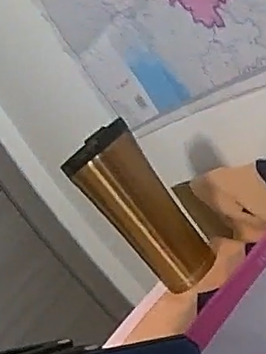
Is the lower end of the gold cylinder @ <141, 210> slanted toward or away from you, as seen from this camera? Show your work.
Ends: lower <199, 280>; upper <86, 139>
Axis, upper to lower (right, down, forward): (0.62, 0.76, 0.18)
Result: away
